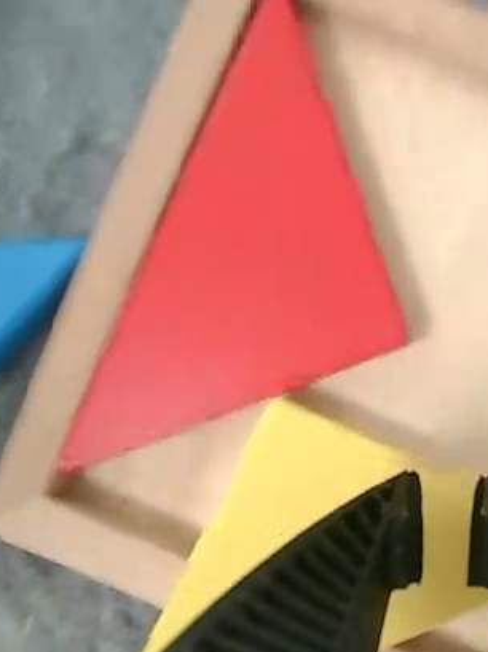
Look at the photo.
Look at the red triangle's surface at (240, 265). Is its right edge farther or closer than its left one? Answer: Closer.
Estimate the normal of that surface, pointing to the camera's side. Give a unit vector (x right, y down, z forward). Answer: x=-0.28, y=-0.04, z=-0.96
